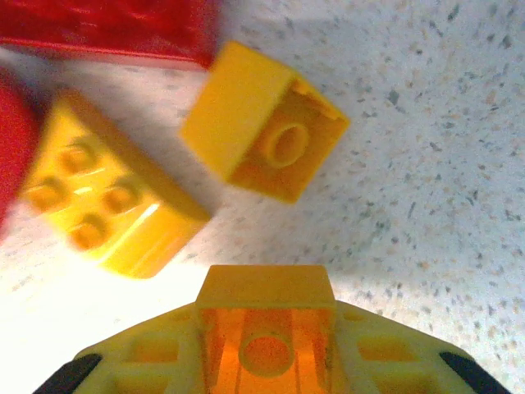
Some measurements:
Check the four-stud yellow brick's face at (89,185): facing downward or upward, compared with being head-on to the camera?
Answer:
Down
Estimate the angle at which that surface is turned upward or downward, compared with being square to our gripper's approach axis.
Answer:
Up by 14°
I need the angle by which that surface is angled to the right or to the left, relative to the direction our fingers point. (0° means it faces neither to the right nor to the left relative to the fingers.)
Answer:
Left by 3°
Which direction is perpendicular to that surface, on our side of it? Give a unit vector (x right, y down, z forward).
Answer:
(-0.06, 0.20, -0.98)
